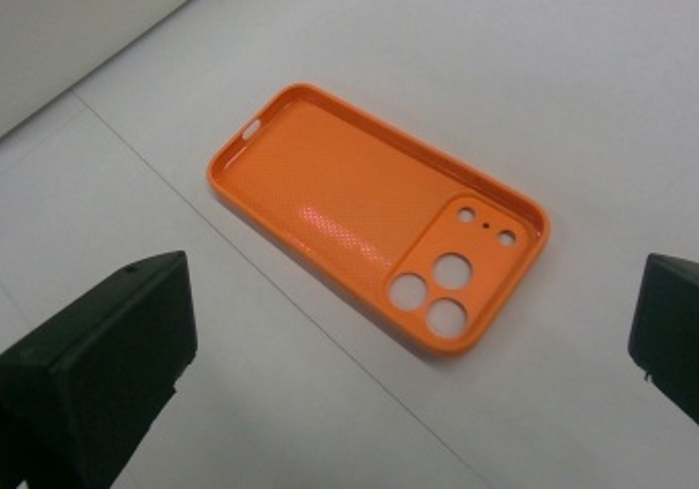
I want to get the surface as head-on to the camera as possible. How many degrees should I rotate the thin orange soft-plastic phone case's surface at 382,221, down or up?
Turn it 27° down
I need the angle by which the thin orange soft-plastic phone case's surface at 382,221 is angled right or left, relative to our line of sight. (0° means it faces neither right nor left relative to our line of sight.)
8° left
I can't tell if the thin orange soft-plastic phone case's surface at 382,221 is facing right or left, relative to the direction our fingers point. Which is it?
Left
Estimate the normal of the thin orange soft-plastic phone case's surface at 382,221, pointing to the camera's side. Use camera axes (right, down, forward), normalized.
[-0.19, -0.40, -0.90]
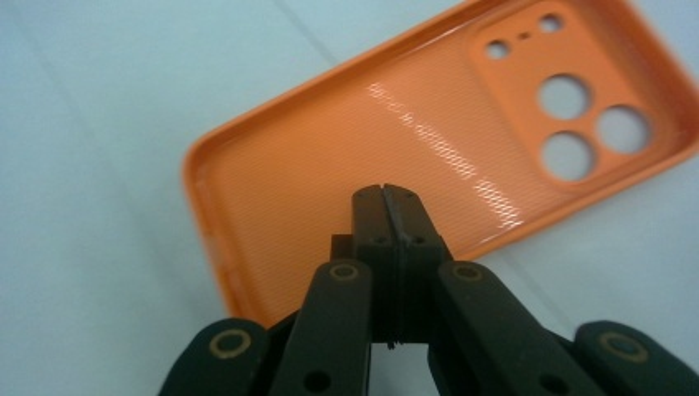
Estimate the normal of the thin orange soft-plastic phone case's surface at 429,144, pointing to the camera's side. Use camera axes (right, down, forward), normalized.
[-0.12, -0.18, -0.98]
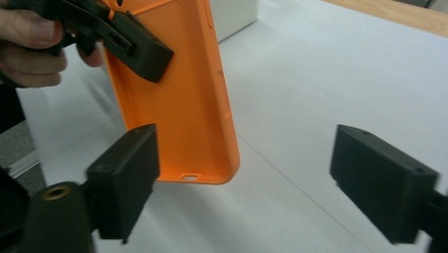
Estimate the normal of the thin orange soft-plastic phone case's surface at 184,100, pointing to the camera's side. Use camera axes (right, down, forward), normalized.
[-0.37, 0.36, -0.86]
